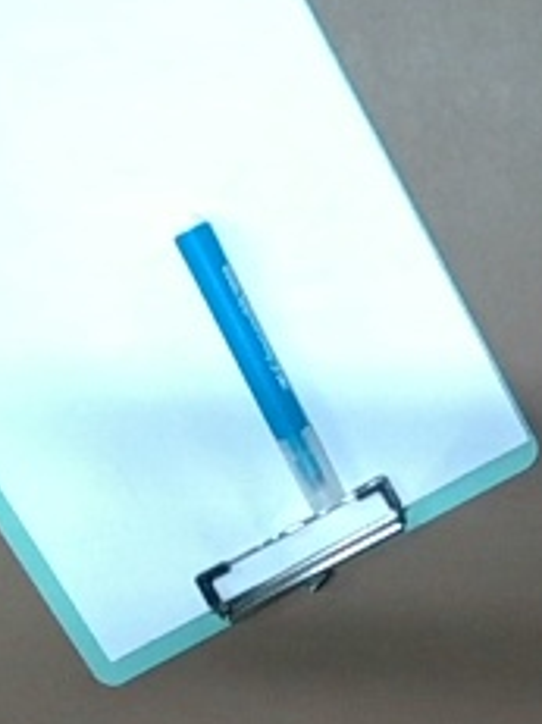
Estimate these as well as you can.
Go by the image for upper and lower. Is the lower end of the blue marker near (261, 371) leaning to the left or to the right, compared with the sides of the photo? Right
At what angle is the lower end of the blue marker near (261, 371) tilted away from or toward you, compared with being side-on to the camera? Away by 10 degrees
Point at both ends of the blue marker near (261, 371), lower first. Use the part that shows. (331, 508) and (188, 229)
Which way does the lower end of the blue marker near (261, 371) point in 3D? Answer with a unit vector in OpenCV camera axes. [0.45, 0.88, 0.16]
